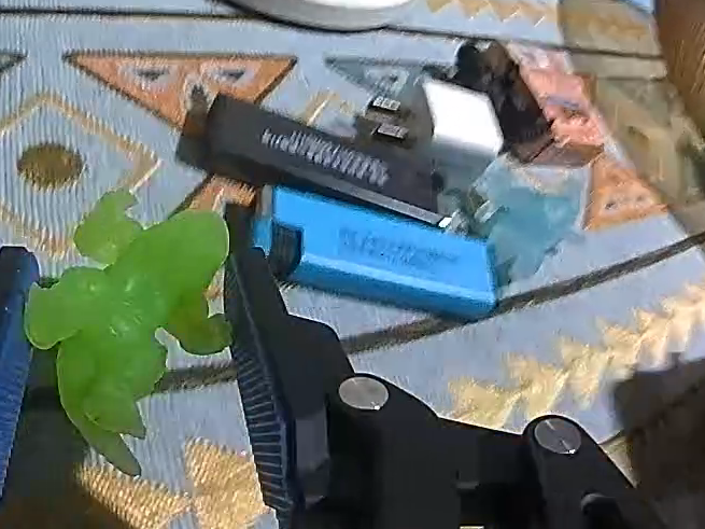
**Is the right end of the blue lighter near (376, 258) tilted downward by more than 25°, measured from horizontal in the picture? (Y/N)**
N

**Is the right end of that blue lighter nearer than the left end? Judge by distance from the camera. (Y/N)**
N

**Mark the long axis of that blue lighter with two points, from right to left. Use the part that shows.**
(499, 290) and (251, 223)

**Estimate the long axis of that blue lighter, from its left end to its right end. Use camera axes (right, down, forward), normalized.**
x=0.89, y=0.25, z=0.39

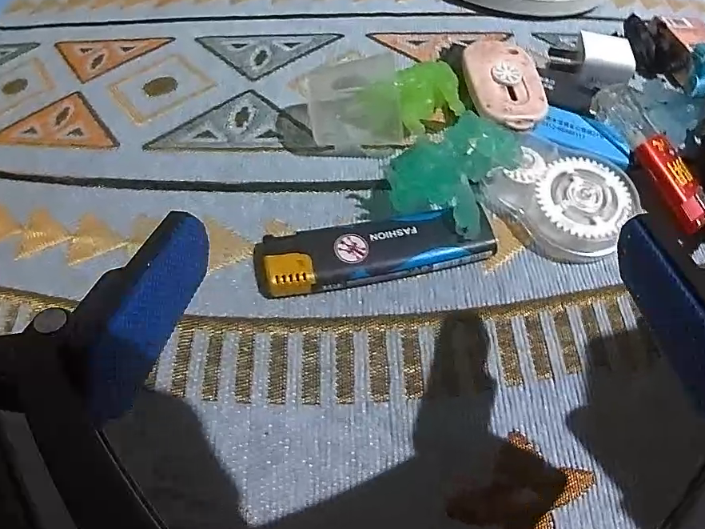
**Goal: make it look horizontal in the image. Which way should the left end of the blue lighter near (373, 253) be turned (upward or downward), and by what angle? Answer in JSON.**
{"turn": "up", "degrees": 9}

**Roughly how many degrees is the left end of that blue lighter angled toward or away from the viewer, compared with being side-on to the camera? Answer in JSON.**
{"direction": "toward", "degrees": 7}

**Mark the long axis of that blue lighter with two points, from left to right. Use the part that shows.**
(253, 269) and (492, 231)

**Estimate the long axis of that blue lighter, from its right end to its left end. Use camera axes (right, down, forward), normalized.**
x=-0.98, y=0.16, z=-0.07

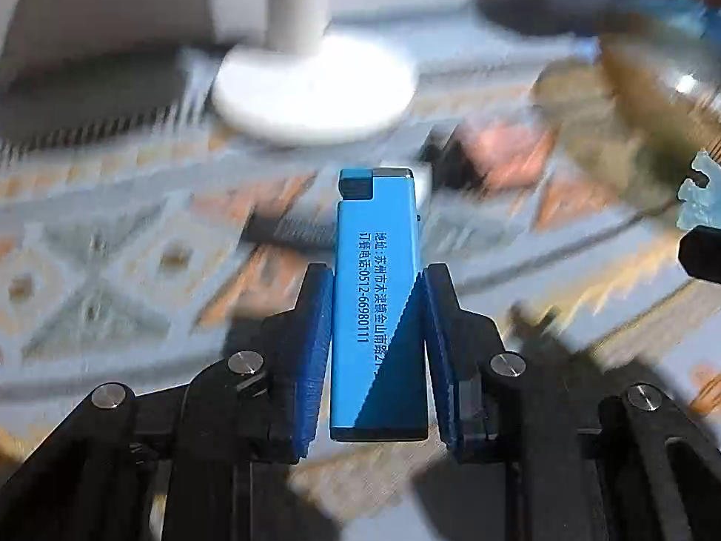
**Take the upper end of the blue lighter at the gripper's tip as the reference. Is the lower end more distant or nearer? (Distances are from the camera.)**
Nearer.

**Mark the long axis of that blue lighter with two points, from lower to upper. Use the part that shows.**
(381, 441) and (370, 167)

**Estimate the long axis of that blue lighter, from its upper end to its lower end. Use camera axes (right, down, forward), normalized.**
x=0.02, y=0.91, z=-0.42

